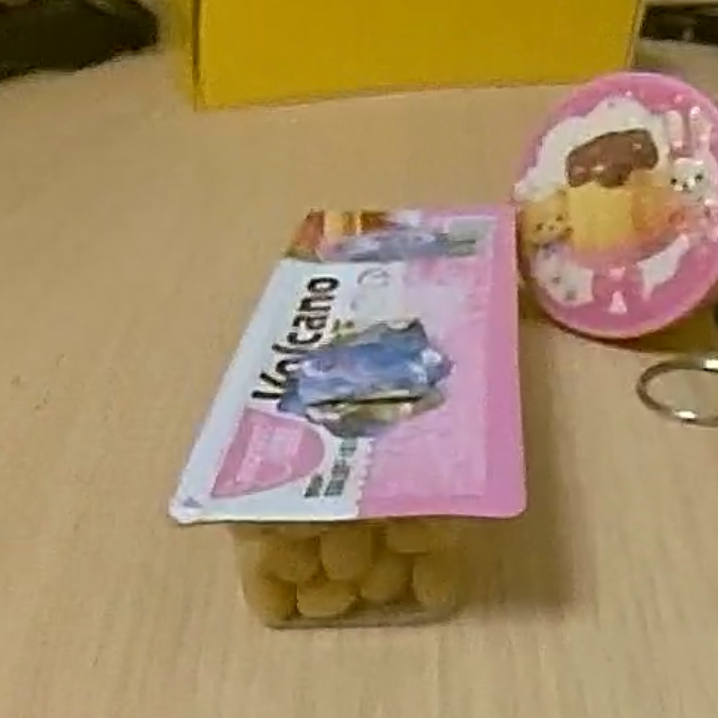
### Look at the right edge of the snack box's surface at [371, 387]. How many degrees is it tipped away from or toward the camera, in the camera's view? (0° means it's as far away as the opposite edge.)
Toward the camera by 7 degrees.

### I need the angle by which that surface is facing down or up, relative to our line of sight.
Up by 63 degrees.

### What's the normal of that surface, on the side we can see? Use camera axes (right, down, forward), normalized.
(-0.06, -0.90, -0.44)

